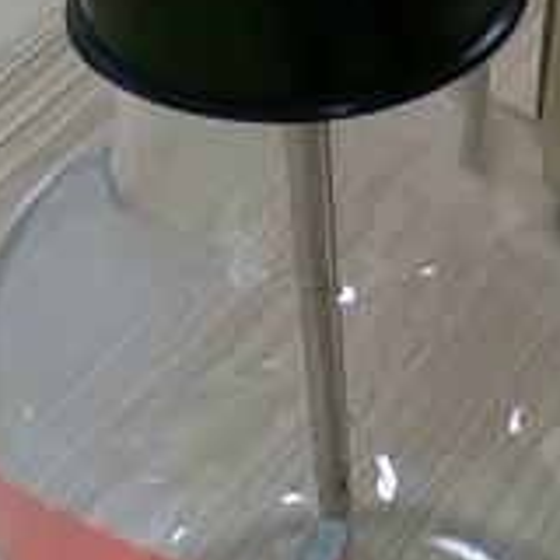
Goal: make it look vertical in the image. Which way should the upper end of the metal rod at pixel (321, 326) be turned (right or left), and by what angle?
turn it right by 4°
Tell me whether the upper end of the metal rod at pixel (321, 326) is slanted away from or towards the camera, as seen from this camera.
towards
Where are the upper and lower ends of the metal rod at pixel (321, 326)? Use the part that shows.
(305, 123) and (335, 516)
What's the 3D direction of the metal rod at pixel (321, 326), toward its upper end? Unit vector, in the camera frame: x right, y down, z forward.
x=-0.08, y=-0.95, z=-0.31
